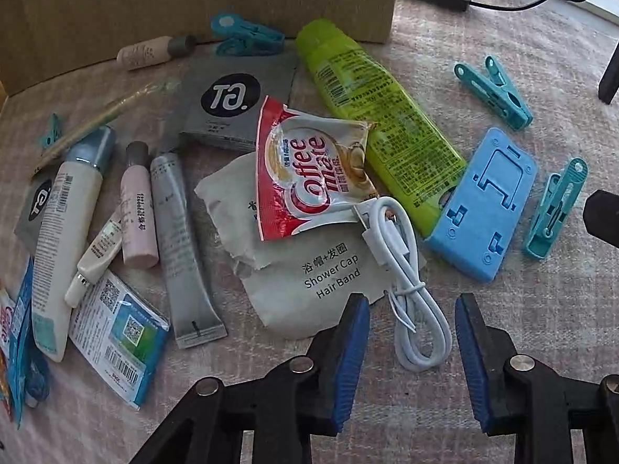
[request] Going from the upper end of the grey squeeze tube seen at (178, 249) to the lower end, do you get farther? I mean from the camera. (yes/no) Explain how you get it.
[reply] Ends: lower (204, 342); upper (165, 153)
Axis, upper to lower (right, down, forward): [0.30, 0.93, -0.21]
Result: No
